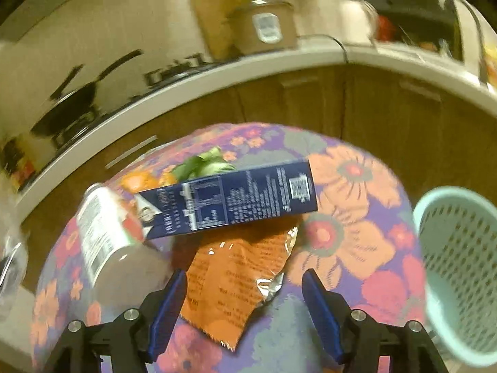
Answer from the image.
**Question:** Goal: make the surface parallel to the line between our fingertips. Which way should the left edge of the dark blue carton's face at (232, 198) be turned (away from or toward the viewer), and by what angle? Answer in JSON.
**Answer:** {"turn": "toward", "degrees": 3}

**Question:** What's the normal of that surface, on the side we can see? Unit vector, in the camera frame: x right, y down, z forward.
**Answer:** [-0.04, -0.03, -1.00]

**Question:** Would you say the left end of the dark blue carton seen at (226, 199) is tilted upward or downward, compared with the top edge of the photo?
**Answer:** Down

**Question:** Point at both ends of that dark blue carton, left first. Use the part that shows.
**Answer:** (140, 220) and (313, 182)

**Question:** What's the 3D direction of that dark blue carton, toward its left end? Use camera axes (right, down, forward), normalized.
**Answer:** [-0.98, 0.21, 0.03]

